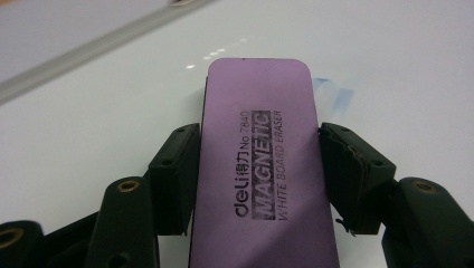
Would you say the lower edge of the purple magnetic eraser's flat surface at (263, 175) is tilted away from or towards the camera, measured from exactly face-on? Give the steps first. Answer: Normal (right, down, forward): x=0.01, y=-0.42, z=-0.91
Result: towards the camera
